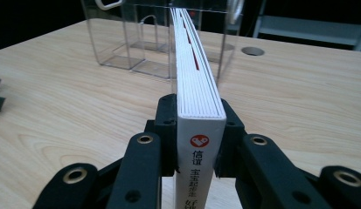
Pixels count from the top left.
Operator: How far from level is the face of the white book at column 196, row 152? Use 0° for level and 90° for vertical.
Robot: 83 deg
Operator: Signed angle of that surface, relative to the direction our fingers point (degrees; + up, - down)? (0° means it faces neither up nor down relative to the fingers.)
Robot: -14
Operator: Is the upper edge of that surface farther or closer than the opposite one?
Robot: Closer
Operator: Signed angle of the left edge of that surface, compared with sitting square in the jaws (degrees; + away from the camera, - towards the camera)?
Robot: -1
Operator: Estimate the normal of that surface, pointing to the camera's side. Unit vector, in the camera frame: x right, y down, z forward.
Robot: (0.04, 0.53, -0.85)
